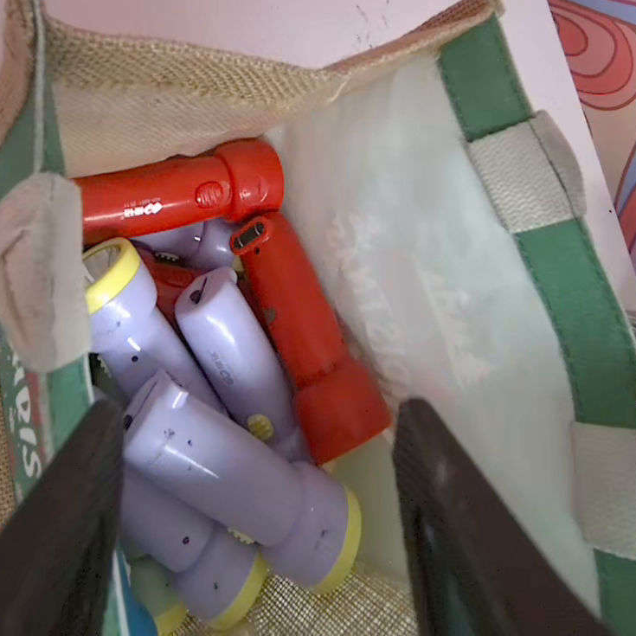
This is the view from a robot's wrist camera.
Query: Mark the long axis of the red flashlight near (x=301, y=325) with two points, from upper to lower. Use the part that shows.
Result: (x=254, y=217) and (x=354, y=448)
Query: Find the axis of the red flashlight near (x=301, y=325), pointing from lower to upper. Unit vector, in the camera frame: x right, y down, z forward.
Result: (-0.43, -0.90, -0.06)
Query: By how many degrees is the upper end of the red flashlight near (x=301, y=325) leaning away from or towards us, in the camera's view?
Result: towards by 3°
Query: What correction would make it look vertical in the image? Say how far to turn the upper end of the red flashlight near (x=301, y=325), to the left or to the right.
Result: turn it right by 23°
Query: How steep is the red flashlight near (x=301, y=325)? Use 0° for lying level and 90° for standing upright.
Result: 11°
